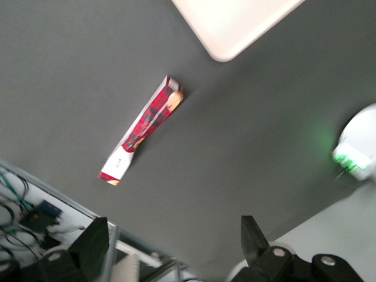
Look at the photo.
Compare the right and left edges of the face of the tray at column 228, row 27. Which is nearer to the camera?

the left edge

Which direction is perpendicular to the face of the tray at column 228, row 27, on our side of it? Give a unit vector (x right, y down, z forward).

[0.11, 0.46, -0.88]

